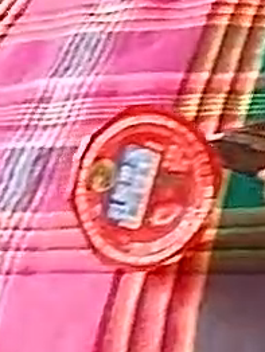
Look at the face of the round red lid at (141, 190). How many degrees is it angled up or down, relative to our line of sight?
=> 14° down
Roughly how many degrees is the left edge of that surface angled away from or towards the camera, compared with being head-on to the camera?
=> 10° towards
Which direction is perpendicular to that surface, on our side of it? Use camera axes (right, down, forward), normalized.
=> x=0.15, y=0.23, z=-0.96
